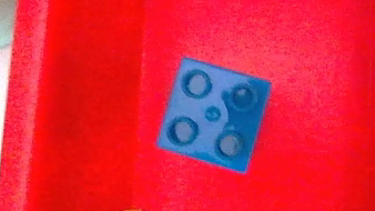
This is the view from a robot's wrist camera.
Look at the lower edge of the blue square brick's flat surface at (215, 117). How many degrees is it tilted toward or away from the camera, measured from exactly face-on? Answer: Toward by 3 degrees
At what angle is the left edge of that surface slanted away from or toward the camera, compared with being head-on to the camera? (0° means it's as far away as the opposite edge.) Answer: Away by 5 degrees
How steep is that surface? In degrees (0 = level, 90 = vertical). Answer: 6 degrees
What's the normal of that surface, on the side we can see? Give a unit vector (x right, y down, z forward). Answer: [-0.15, -0.08, -0.99]
